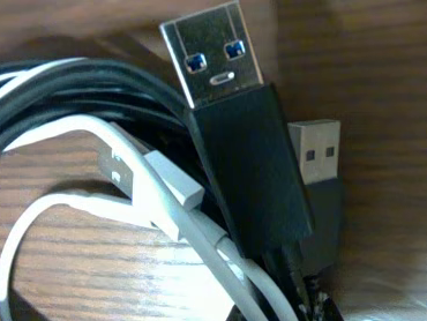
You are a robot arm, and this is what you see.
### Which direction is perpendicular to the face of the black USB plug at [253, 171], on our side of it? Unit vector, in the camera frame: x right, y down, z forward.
[-0.07, 0.11, -0.99]

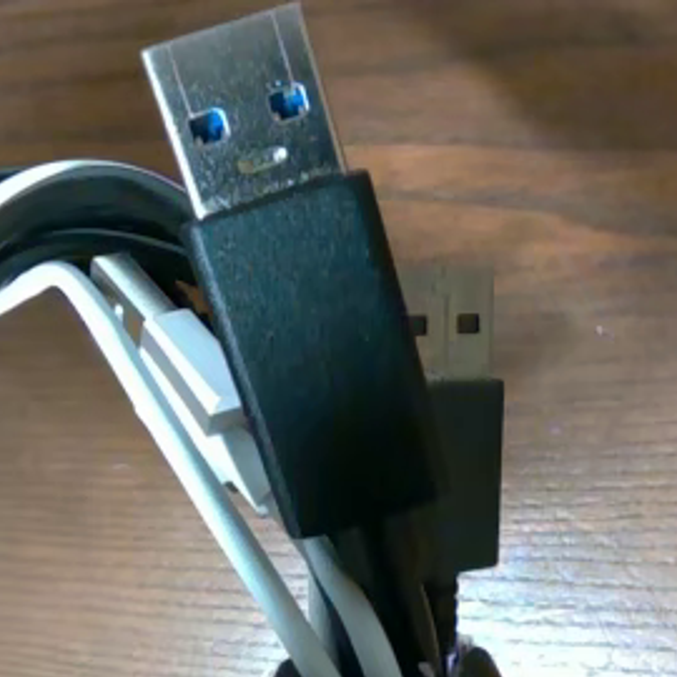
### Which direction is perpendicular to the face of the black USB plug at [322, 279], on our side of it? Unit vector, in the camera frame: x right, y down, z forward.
[-0.03, -0.04, -1.00]

